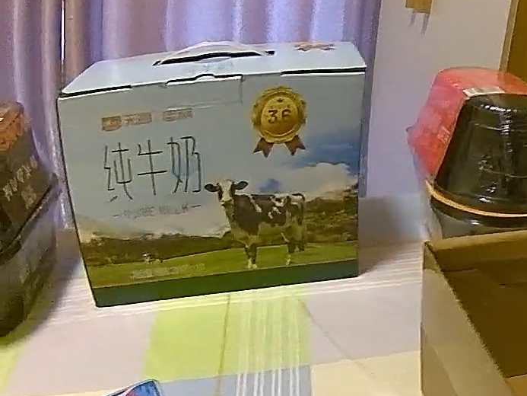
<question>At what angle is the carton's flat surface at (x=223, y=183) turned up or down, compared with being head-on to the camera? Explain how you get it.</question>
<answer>Normal (right, down, forward): (0.00, 0.42, -0.91)
Result: 24 degrees down</answer>
